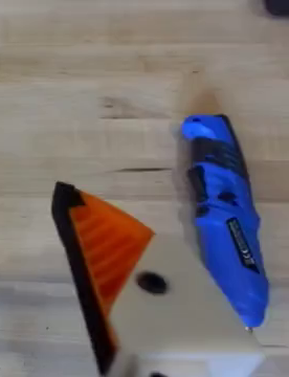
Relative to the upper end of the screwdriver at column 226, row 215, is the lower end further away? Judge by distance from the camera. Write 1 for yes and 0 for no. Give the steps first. Ends: lower column 249, row 329; upper column 204, row 111
Axis, upper to lower (right, down, forward): [0.13, 0.97, -0.23]
Result: 0
